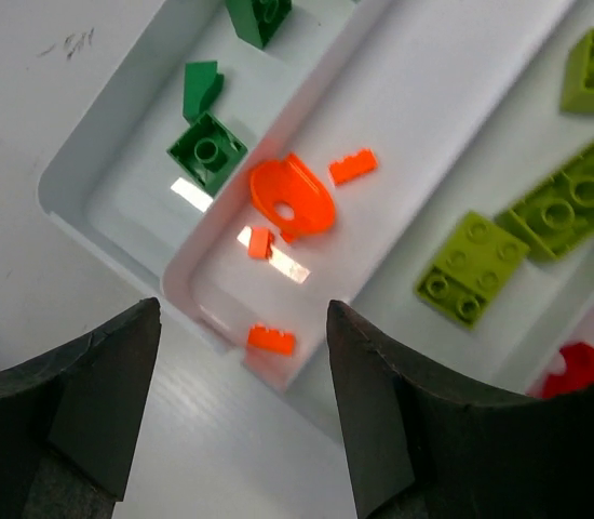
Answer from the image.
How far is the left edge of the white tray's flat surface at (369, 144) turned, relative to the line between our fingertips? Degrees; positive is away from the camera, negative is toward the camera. 9
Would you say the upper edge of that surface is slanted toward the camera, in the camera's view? No
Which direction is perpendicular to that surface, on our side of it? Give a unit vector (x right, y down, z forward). (-0.08, -0.09, -0.99)
